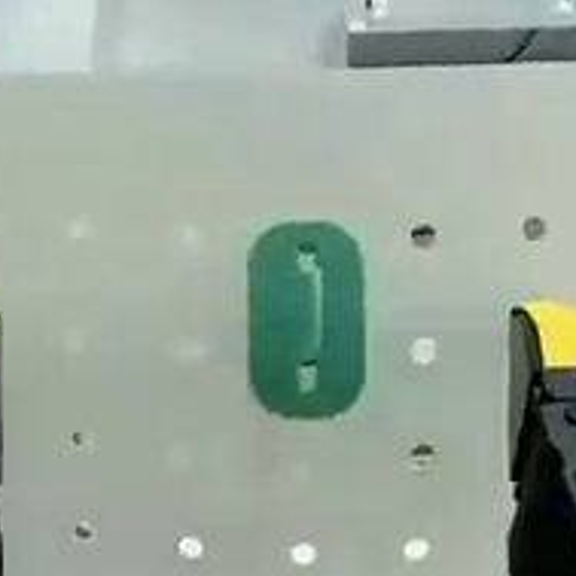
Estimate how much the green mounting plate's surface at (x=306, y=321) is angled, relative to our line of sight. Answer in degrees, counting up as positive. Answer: -6
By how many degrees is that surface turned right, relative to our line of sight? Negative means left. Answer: -1
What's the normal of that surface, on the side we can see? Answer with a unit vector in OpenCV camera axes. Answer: [-0.05, 0.06, -1.00]
